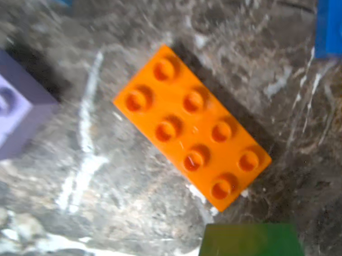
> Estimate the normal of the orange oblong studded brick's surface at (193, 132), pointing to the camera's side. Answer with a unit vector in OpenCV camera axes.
[-0.17, 0.05, -0.98]
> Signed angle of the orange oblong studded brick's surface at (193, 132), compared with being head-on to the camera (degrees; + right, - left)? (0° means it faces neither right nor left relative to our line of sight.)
-6
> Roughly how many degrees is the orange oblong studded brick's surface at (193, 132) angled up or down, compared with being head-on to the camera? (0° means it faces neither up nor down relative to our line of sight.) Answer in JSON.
{"direction": "down", "degrees": 3}
